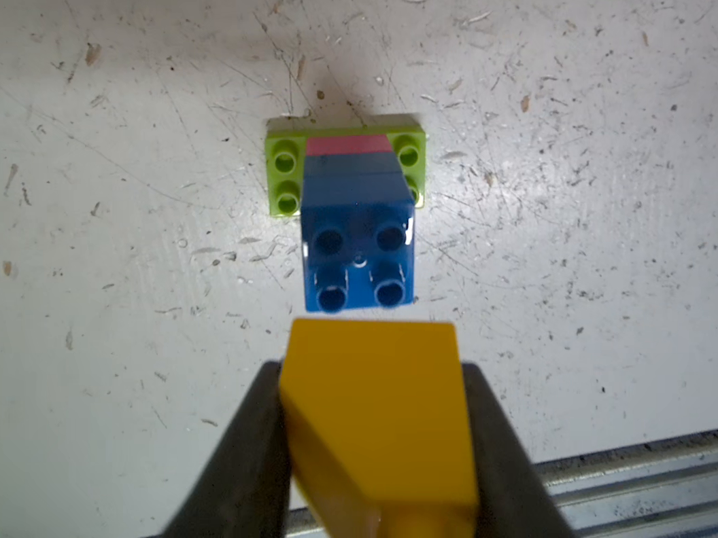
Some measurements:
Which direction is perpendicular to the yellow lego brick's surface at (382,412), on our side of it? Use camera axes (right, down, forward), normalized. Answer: (-0.03, -0.61, -0.79)
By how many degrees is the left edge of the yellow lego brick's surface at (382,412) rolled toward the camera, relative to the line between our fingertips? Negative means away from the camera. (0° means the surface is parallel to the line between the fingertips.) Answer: -1
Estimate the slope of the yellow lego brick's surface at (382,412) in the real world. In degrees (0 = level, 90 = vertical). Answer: 71°
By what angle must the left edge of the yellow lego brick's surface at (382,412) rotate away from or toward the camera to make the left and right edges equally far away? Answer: 0°
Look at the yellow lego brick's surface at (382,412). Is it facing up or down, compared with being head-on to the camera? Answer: up
